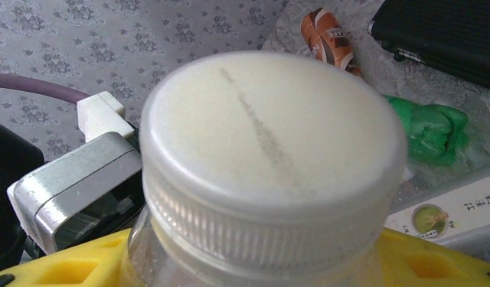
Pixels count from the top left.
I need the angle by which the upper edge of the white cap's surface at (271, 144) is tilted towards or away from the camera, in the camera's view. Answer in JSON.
{"direction": "away", "degrees": 41}
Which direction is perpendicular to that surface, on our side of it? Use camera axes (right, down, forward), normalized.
(0.05, -0.65, -0.76)
